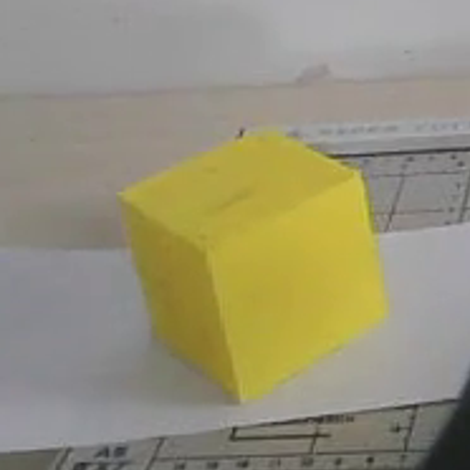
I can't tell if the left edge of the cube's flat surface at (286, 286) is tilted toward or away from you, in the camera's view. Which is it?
Toward.

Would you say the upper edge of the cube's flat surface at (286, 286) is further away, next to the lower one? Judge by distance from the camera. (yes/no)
No.

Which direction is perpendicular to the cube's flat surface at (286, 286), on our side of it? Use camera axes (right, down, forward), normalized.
(0.51, 0.36, -0.78)

